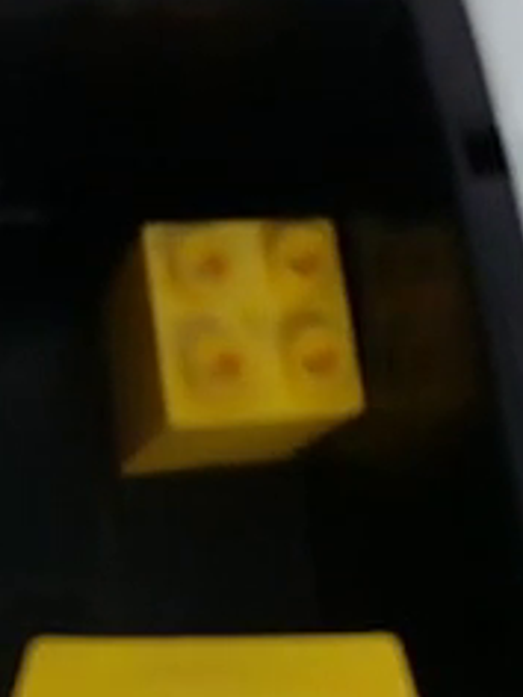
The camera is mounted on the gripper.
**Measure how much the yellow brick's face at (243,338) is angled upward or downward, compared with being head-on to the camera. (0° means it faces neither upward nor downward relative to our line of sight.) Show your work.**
Normal (right, down, forward): x=0.24, y=-0.18, z=-0.95
Result: 11 deg upward

